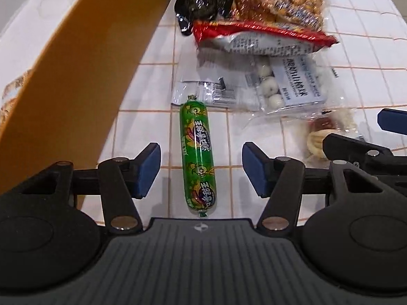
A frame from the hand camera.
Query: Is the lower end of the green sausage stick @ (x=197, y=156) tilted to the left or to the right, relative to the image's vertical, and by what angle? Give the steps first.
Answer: Ends: lower (x=202, y=217); upper (x=192, y=95)
Result: 5° right.
